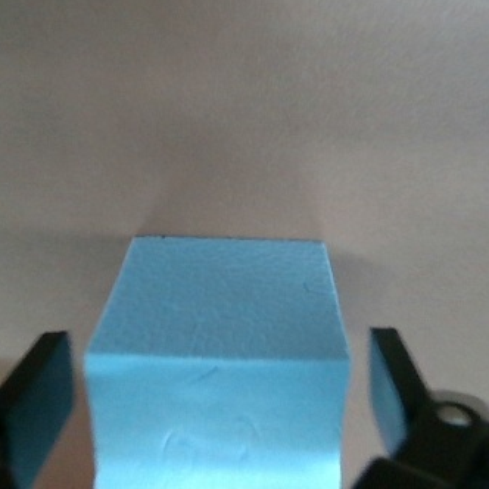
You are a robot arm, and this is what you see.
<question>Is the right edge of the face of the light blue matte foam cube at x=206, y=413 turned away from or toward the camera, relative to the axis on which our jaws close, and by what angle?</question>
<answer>0°</answer>
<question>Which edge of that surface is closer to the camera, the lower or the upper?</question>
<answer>the upper edge</answer>
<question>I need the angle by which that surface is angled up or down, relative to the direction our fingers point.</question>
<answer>down by 6°</answer>
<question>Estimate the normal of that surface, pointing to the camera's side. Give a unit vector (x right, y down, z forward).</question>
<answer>x=-0.01, y=0.40, z=-0.92</answer>
